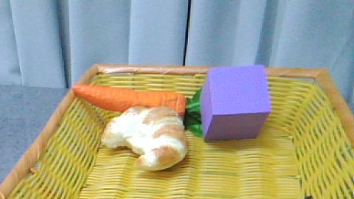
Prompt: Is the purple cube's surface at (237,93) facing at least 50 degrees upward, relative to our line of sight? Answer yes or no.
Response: No.

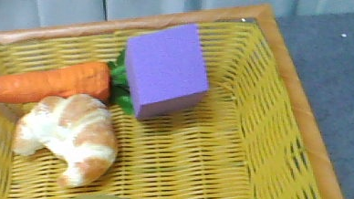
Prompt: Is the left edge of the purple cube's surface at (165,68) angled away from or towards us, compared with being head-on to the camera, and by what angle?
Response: Towards us by 6 degrees.

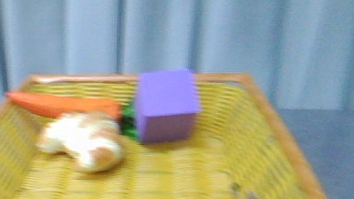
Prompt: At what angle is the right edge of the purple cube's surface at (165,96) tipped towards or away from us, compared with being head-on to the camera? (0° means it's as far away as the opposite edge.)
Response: Away from us by 8 degrees.

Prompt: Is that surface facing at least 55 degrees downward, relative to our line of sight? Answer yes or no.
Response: No.

